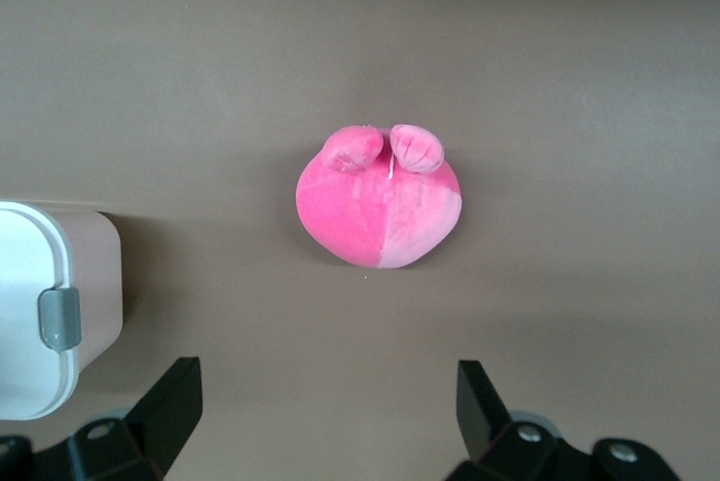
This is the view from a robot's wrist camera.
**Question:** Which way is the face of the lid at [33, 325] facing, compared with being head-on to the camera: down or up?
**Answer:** Down

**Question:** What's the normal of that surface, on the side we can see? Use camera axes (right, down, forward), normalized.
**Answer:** [-0.02, 0.19, -0.98]

